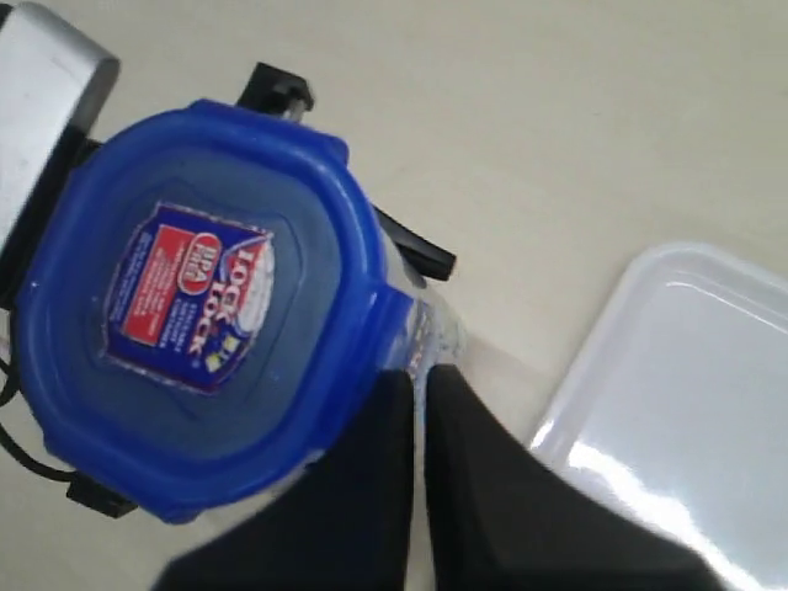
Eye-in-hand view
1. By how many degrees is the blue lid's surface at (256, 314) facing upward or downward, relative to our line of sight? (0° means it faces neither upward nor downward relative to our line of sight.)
Upward by 6°
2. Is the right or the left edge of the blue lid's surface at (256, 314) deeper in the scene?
The left edge
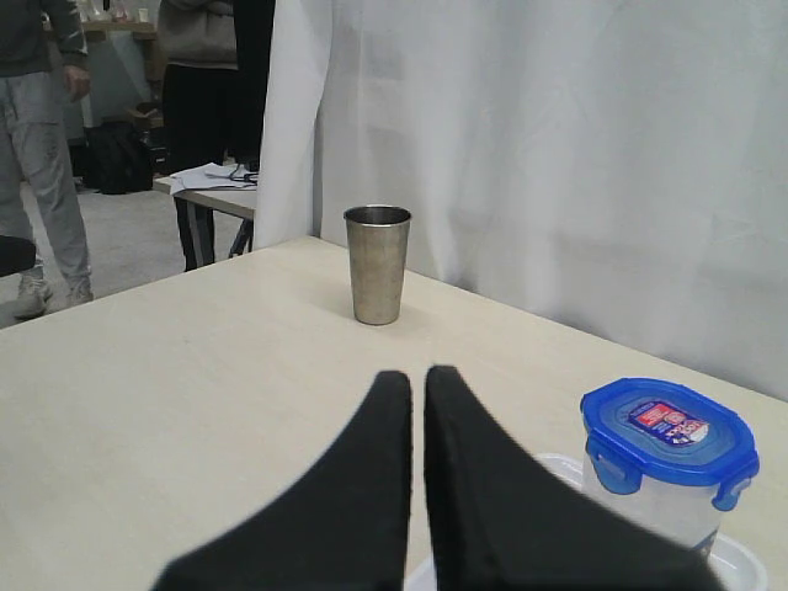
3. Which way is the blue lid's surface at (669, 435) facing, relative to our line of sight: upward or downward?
Upward
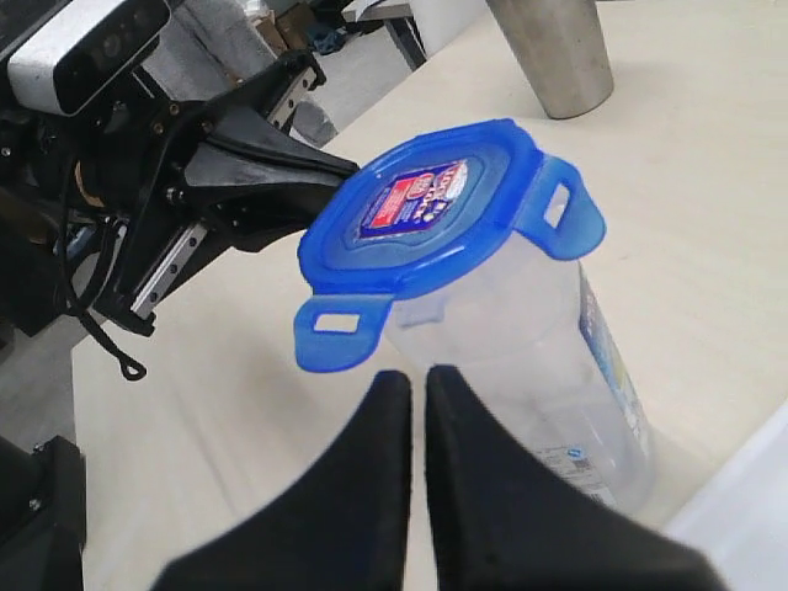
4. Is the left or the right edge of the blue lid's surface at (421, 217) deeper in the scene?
The left edge
